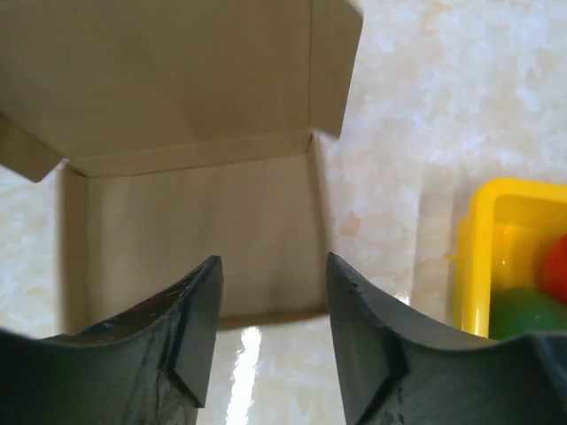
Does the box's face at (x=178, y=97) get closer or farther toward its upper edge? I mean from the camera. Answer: Closer.
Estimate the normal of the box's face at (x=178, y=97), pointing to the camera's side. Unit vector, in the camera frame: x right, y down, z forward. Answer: [0.12, 0.93, -0.34]
